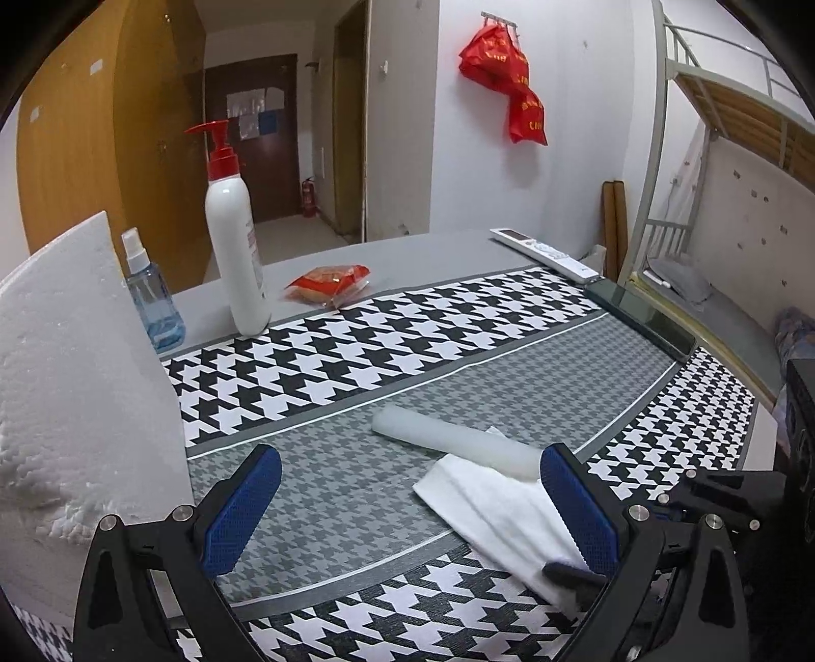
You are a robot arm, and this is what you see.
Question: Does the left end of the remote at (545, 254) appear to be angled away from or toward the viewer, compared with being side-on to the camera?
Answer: Away.

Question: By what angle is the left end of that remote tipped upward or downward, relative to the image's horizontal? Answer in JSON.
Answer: {"direction": "up", "degrees": 27}

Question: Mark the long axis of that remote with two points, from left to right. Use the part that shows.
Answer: (491, 228) and (597, 284)

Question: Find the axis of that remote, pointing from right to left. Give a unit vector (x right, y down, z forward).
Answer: x=-0.51, y=-0.51, z=0.69

